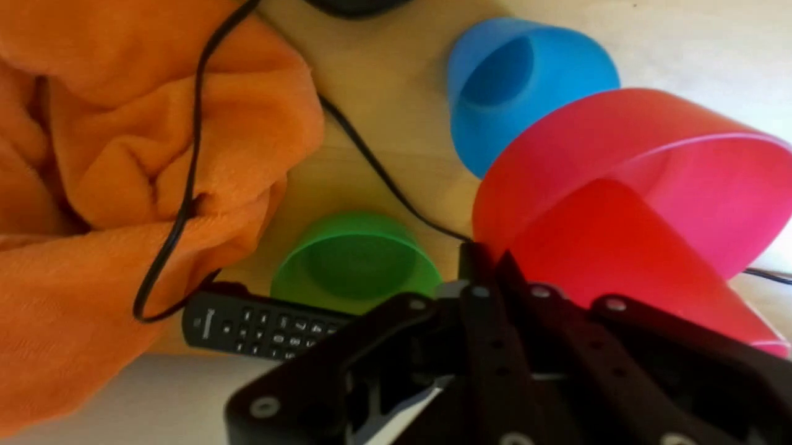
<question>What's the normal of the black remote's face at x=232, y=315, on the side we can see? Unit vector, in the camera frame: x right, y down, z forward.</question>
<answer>(0.11, 0.44, -0.89)</answer>
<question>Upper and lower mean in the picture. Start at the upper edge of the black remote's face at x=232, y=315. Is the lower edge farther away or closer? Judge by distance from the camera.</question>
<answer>farther away</answer>
